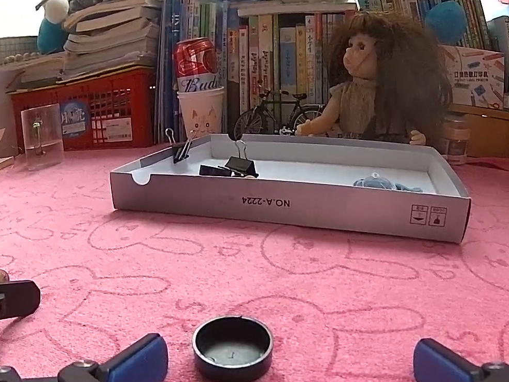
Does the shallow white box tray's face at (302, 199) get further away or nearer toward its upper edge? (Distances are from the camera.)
nearer
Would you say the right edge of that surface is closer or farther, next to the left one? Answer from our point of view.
closer
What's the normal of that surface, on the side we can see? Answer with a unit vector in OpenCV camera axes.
[-0.31, 0.28, -0.91]
